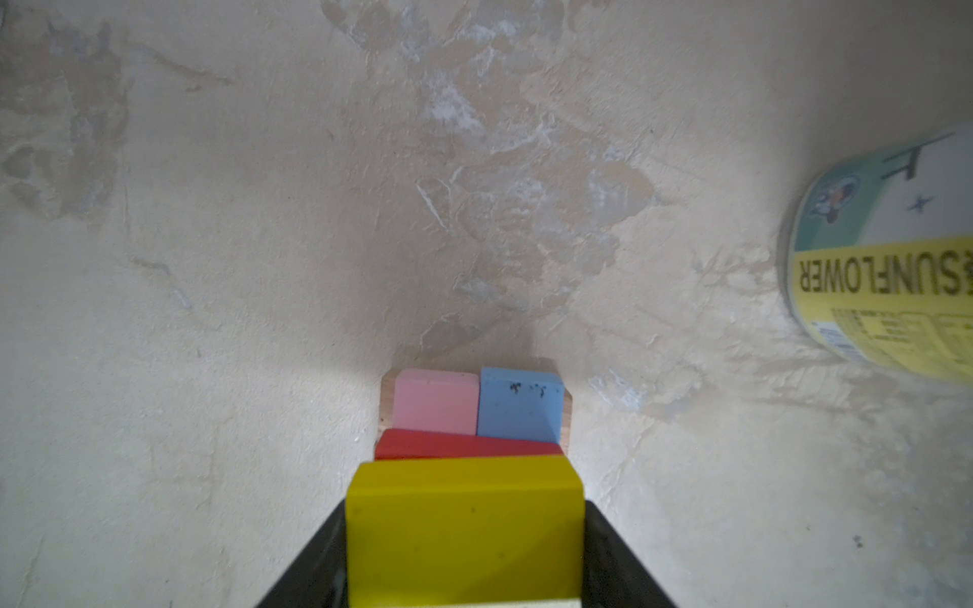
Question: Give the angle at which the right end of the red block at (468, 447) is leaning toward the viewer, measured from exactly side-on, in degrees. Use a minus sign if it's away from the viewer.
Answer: -7

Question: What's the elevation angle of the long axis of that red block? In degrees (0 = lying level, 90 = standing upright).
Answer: 6 degrees

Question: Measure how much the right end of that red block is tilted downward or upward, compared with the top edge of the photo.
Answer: down by 2 degrees

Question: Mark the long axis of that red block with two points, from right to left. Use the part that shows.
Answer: (562, 450) and (375, 443)

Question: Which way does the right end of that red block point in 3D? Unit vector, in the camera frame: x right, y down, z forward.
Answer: x=0.99, y=0.07, z=0.15

